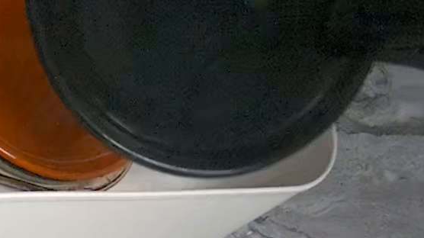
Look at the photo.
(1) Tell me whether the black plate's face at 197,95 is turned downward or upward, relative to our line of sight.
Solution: up
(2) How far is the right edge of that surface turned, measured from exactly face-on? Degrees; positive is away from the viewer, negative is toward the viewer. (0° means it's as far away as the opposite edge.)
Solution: 34
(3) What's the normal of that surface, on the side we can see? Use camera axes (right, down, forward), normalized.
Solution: x=0.53, y=-0.39, z=-0.75
